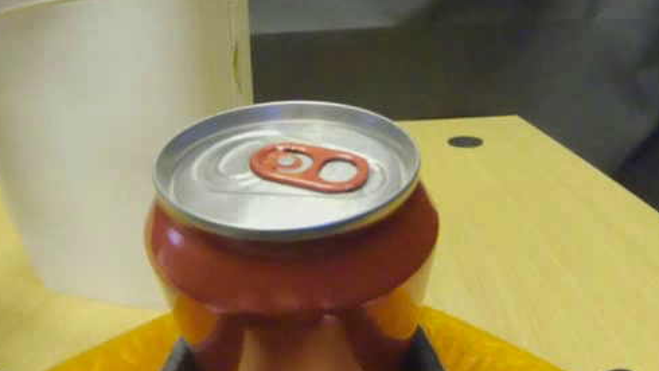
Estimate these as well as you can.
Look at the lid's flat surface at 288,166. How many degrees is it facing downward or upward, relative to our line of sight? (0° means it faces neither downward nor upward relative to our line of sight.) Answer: Up by 52 degrees.
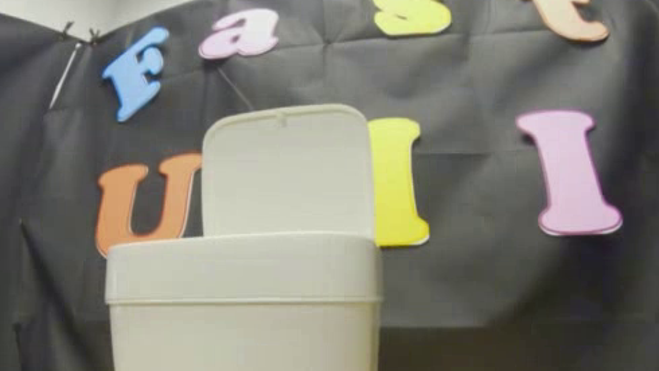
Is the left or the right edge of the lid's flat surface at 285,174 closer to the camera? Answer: Right.
